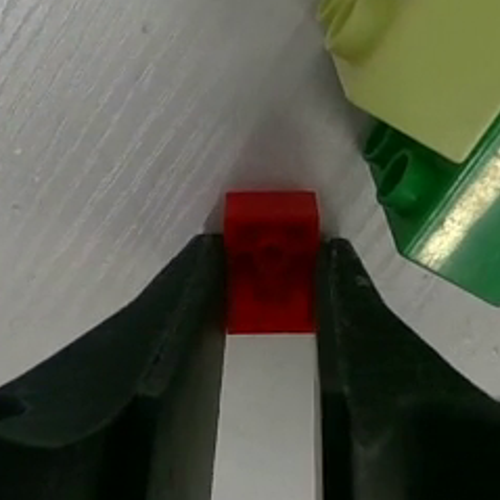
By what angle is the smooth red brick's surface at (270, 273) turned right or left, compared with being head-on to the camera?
2 deg left
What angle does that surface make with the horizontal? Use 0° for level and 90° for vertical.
7 deg
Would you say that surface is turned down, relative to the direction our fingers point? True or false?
False
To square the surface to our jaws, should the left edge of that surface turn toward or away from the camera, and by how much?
0 deg
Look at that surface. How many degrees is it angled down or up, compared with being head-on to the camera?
26 deg down
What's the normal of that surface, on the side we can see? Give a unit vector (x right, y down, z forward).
[-0.06, 0.41, -0.91]
